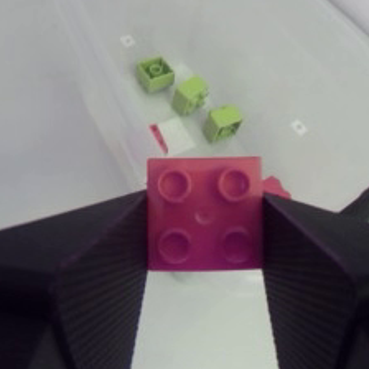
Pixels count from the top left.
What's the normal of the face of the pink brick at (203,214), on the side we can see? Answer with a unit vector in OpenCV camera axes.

(-0.06, 0.07, -1.00)

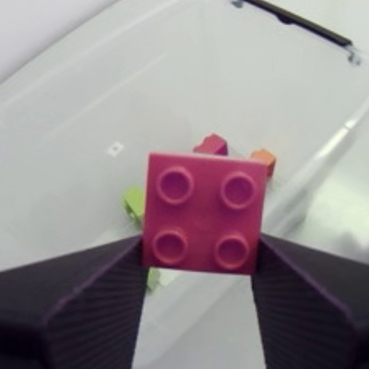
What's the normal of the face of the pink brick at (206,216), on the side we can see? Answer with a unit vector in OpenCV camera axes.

(-0.05, 0.08, -1.00)

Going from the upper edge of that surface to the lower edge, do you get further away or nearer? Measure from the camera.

further away

